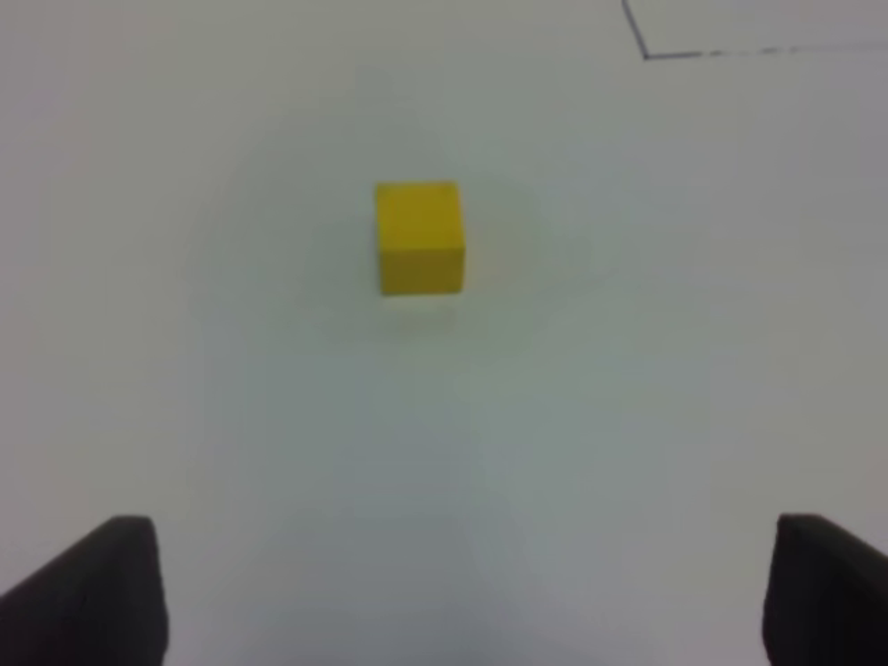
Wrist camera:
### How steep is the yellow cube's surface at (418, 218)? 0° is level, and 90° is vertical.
4 degrees

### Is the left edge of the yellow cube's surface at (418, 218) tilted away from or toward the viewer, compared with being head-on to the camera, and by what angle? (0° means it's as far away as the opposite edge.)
1 degree toward

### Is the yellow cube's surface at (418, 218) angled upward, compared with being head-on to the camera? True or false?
true

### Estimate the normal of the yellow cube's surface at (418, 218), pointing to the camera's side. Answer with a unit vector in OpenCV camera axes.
x=0.04, y=-0.48, z=-0.88

